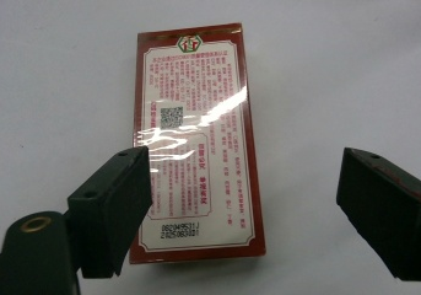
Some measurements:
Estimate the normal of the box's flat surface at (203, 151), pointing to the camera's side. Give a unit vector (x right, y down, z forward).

[-0.11, -0.30, -0.95]

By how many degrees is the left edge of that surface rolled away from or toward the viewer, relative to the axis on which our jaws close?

4° away

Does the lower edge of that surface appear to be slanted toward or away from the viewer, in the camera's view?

toward

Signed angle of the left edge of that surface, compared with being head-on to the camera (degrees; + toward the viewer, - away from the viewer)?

-8

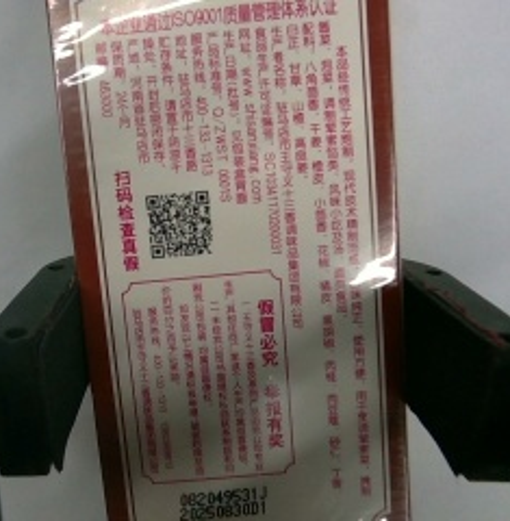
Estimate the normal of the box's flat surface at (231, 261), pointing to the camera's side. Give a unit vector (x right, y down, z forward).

[0.11, 0.11, -0.99]

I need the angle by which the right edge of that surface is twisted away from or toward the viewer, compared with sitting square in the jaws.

1° toward

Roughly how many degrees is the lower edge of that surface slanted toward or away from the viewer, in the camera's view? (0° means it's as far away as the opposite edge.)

7° away

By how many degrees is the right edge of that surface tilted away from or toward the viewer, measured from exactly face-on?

3° away

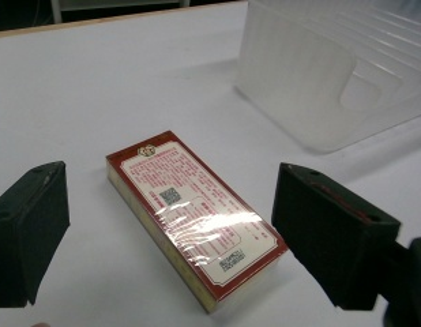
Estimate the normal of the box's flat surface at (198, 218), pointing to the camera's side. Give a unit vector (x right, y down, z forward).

[0.19, -0.68, -0.71]

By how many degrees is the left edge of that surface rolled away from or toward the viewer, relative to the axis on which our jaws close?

1° toward

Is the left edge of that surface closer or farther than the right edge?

closer

